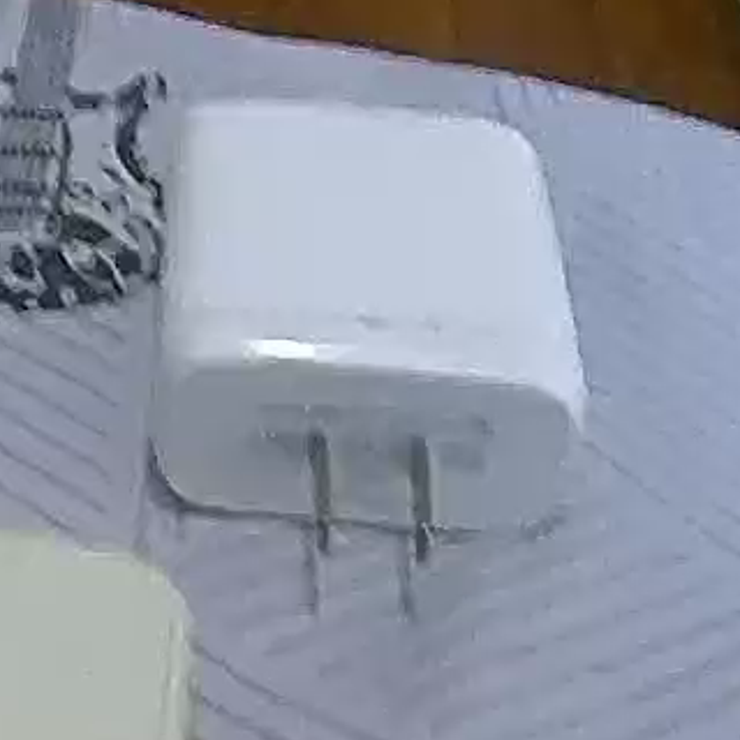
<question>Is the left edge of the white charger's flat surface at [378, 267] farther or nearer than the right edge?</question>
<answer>nearer</answer>
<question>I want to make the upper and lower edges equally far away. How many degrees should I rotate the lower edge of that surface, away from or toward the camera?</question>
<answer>turn it 49° away from the camera</answer>
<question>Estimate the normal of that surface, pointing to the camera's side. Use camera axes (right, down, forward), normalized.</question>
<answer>x=0.12, y=-0.71, z=-0.69</answer>
